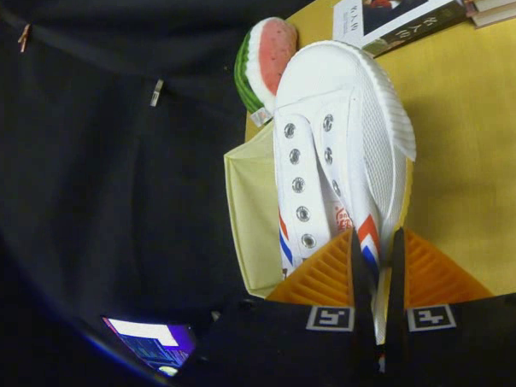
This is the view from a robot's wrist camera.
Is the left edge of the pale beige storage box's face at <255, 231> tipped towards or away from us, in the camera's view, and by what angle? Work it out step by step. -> Normal (right, down, forward): (0.44, -0.20, -0.88)
Result: towards us by 25 deg
